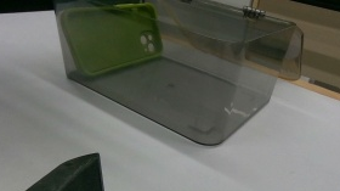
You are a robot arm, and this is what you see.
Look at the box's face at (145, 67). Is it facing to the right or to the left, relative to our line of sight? Left
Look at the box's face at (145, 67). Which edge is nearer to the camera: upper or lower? Upper
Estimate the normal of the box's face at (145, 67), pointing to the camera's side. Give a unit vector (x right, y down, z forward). [-0.61, 0.30, -0.73]
